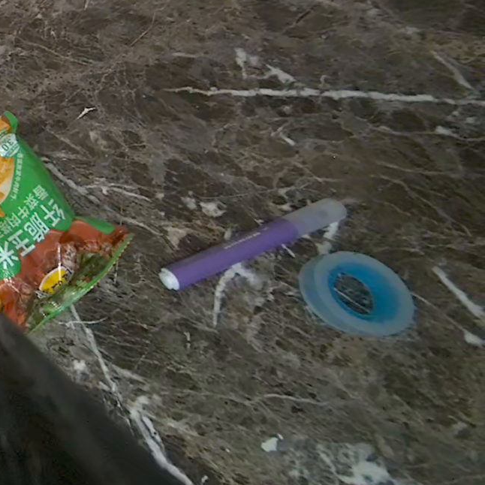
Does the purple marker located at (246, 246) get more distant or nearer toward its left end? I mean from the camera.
Nearer.
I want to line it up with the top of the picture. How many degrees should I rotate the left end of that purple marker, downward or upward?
Turn it 24° upward.
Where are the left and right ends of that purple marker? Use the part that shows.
(162, 283) and (342, 204)
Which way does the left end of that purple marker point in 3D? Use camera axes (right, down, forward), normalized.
[-0.78, 0.49, -0.40]
